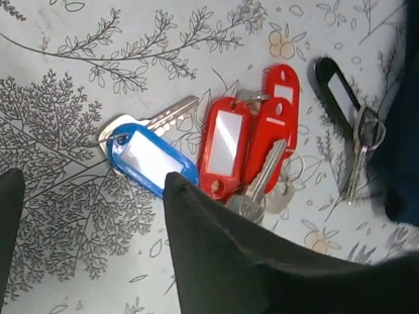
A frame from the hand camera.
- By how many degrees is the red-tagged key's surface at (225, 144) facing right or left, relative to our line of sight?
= right by 31 degrees
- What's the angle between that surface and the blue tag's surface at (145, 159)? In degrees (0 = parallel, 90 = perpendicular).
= 8 degrees
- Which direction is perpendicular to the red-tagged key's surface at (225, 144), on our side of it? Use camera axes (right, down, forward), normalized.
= [0.48, 0.04, -0.87]
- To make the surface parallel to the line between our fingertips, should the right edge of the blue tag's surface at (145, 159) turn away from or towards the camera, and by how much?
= turn it towards the camera by 20 degrees
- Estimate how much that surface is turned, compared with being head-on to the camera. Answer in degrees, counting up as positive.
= 0
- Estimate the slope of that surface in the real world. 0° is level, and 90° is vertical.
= 3 degrees
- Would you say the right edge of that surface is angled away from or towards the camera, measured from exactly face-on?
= away from the camera
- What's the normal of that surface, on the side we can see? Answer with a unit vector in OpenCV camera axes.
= [0.59, -0.01, -0.81]
